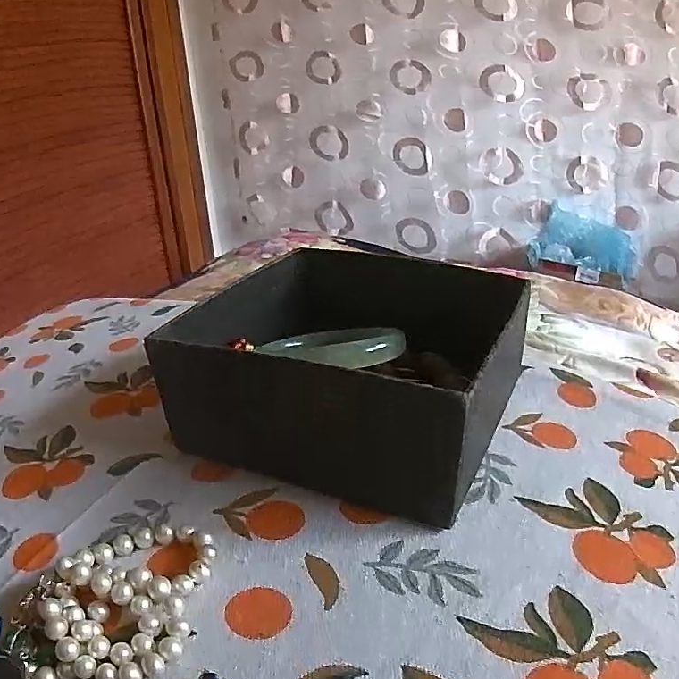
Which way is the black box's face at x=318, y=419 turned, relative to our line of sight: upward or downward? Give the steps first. Normal (right, down, forward): (-0.43, 0.40, -0.81)
Result: down
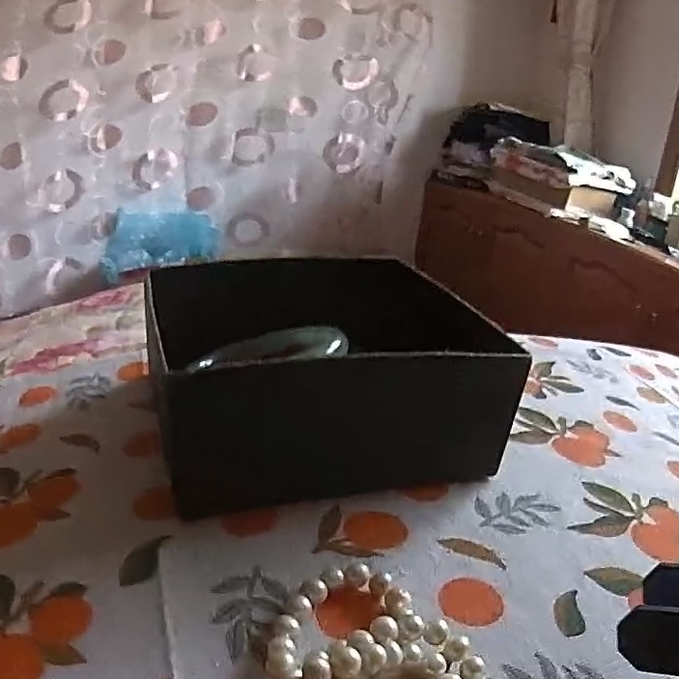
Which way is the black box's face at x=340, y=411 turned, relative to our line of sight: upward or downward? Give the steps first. Normal (right, down, forward): (0.32, 0.39, -0.86)
Result: down
